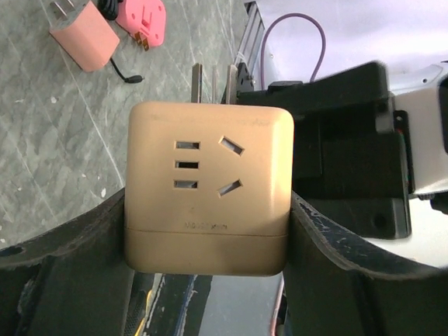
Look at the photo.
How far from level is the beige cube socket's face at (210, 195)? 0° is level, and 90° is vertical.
64 deg
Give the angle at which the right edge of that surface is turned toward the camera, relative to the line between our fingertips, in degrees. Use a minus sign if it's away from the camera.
-1
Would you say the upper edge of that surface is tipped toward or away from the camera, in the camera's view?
Toward the camera
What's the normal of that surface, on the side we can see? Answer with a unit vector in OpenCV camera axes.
[0.01, 0.08, -1.00]
